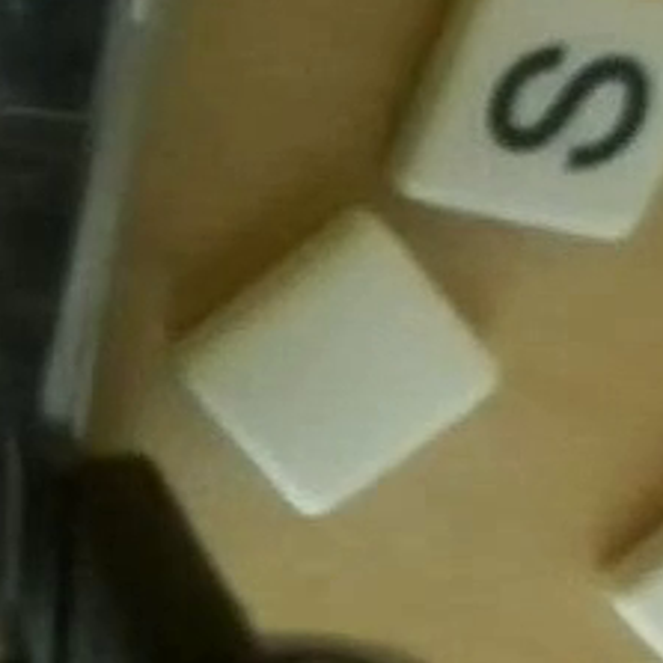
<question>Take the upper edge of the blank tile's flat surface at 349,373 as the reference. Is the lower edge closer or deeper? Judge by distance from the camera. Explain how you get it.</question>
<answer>Normal (right, down, forward): [0.28, 0.45, -0.85]
Result: Deeper</answer>
